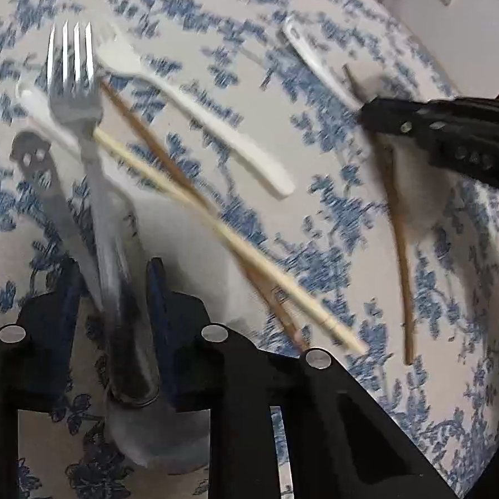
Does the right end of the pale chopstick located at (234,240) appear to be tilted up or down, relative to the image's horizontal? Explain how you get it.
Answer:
Ends: right (365,353); left (96,129)
Result: down
